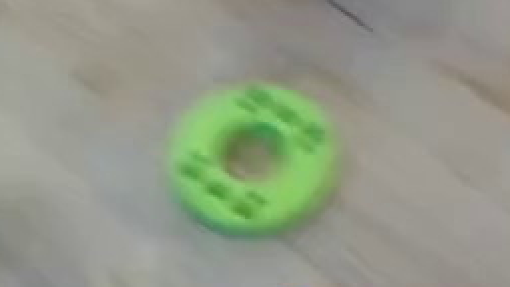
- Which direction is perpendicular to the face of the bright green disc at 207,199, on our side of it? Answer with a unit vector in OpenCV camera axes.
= [0.03, -0.45, -0.89]
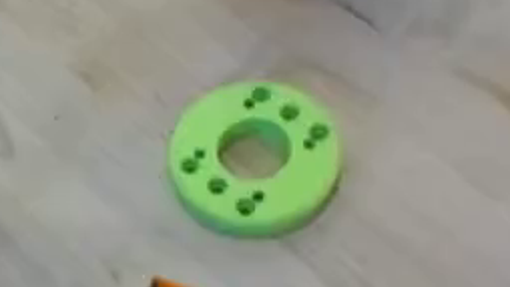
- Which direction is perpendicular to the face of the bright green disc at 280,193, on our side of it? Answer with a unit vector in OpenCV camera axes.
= [0.06, -0.46, -0.88]
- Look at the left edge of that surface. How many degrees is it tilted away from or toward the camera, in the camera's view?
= Toward by 6°
